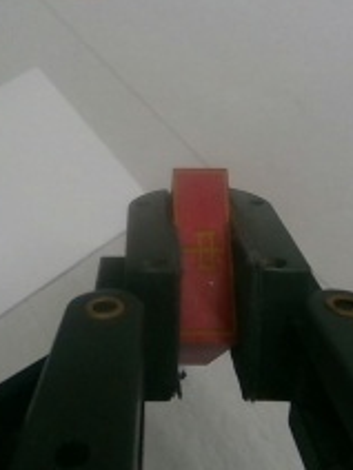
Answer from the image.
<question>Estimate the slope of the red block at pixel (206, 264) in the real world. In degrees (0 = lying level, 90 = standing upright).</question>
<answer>5°</answer>
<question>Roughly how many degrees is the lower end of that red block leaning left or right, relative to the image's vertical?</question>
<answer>3° right</answer>
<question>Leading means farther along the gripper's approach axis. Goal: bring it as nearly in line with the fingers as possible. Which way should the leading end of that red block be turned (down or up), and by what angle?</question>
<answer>Turn it 48° down</answer>
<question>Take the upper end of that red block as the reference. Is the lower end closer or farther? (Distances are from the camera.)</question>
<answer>Closer</answer>
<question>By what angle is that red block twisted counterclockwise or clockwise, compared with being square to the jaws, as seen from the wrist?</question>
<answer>0°</answer>
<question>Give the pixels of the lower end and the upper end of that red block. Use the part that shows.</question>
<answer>(210, 364) and (201, 168)</answer>
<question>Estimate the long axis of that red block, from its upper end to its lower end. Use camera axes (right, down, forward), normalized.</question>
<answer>[0.02, 0.94, -0.35]</answer>
